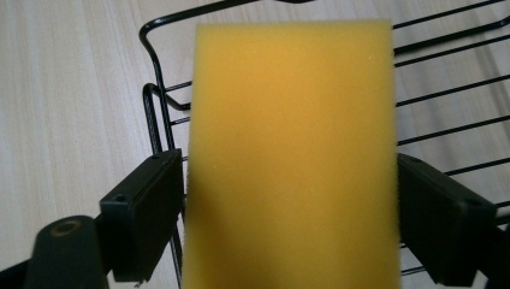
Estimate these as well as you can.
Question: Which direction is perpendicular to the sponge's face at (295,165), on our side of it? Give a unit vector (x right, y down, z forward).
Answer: x=-0.05, y=-0.14, z=-0.99

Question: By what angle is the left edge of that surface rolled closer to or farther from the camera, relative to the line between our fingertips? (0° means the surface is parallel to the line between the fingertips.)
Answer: 3° farther

